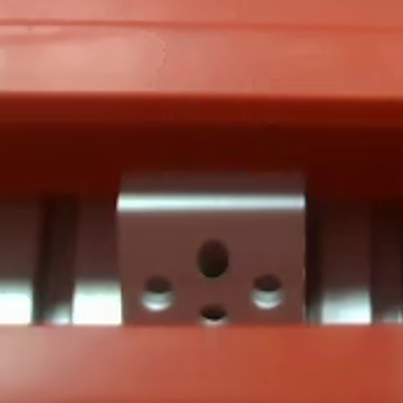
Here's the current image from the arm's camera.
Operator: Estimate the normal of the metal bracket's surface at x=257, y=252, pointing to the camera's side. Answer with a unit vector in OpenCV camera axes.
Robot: [-0.08, 0.53, -0.84]
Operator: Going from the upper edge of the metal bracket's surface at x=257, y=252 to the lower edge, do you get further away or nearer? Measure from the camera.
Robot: further away
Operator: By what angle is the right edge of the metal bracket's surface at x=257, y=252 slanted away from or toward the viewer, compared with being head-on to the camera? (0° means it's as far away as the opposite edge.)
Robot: toward the viewer by 3 deg
